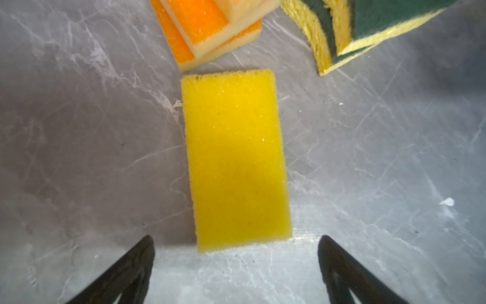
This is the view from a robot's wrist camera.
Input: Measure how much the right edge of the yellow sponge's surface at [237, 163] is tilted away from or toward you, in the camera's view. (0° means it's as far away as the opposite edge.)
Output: 5 degrees away
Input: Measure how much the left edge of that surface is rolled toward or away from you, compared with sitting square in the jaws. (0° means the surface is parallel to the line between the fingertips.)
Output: 4 degrees toward
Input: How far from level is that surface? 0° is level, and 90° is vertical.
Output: 2 degrees
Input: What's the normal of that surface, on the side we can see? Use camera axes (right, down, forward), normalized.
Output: (0.12, -0.02, -0.99)
